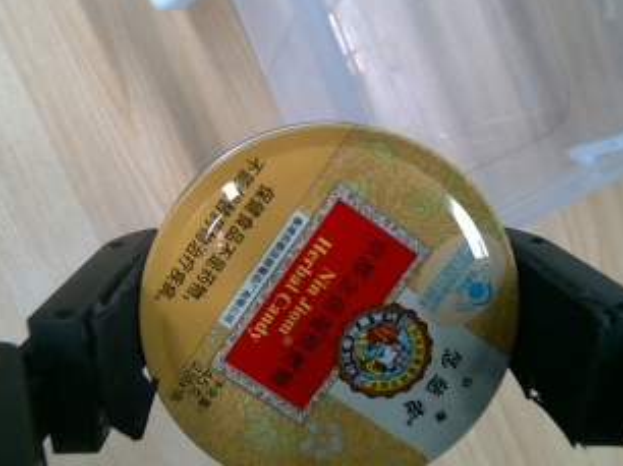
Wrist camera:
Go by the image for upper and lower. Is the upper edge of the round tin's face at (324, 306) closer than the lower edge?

Yes

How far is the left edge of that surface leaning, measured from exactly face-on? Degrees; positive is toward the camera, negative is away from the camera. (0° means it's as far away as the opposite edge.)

6

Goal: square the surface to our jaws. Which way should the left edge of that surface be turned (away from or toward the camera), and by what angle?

0°

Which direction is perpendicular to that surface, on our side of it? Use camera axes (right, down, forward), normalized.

(0.07, 0.12, -0.99)

